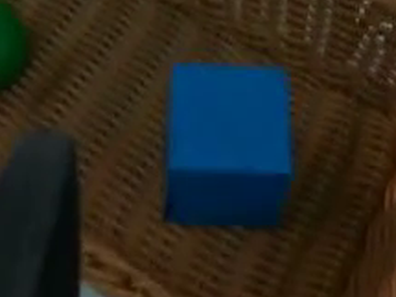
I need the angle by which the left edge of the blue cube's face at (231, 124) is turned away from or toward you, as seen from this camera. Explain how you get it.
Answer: Normal (right, down, forward): x=0.10, y=-0.46, z=-0.88
Result: toward by 8 degrees
